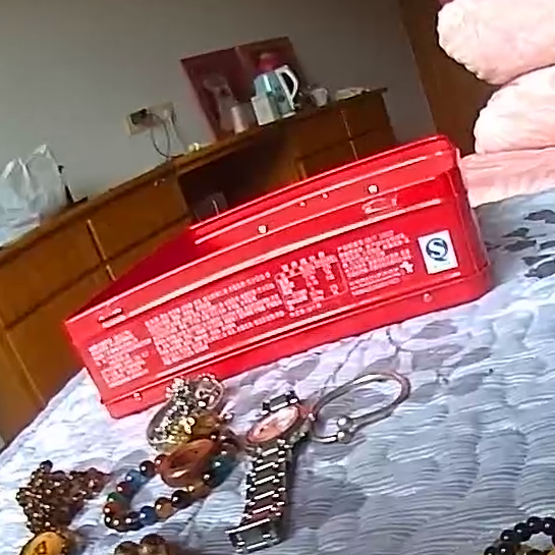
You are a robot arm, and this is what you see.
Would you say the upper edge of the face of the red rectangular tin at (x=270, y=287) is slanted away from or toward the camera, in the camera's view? toward
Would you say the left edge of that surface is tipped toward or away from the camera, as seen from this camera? away
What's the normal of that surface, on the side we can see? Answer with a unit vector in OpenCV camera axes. x=-0.22, y=0.28, z=-0.93
